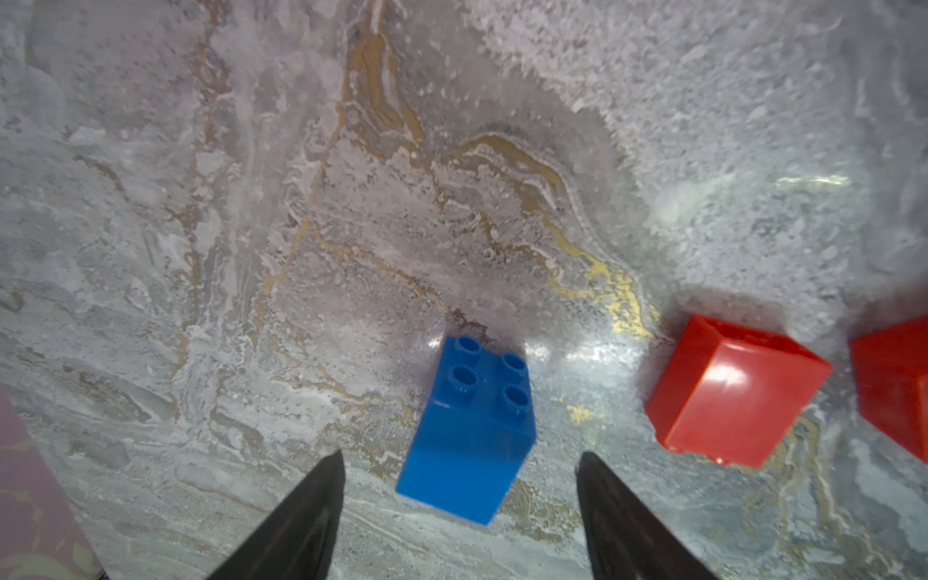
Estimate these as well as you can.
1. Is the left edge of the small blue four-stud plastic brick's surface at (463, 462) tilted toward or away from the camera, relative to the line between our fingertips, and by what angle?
7° away
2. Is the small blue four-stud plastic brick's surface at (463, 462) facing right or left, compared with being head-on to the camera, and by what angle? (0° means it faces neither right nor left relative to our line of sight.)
8° left
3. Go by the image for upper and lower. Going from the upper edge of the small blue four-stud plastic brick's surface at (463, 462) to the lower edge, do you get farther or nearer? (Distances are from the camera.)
farther
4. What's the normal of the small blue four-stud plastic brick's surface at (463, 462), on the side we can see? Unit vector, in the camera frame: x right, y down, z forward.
x=-0.09, y=0.38, z=-0.92
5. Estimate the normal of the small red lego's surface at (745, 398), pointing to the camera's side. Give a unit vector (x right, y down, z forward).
x=-0.09, y=0.39, z=-0.92
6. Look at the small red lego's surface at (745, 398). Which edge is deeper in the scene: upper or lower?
lower
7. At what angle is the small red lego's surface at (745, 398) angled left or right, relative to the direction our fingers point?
7° left
